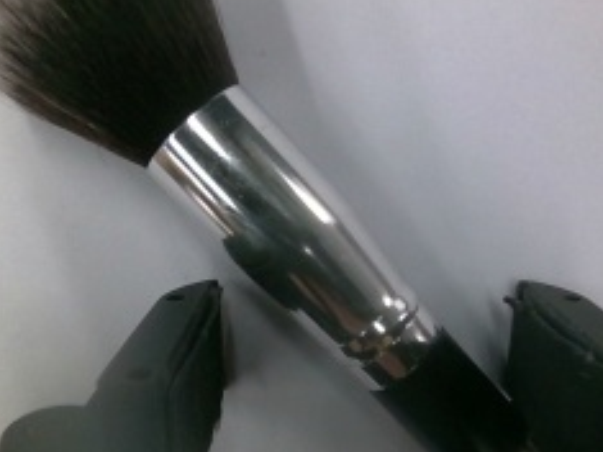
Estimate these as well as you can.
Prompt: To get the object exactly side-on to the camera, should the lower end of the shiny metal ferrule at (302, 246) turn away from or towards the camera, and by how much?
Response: Turn it 7 degrees towards the camera

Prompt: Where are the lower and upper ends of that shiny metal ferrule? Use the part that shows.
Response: (409, 371) and (190, 116)

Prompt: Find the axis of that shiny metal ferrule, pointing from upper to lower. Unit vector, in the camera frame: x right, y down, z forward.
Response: (0.65, 0.76, 0.09)

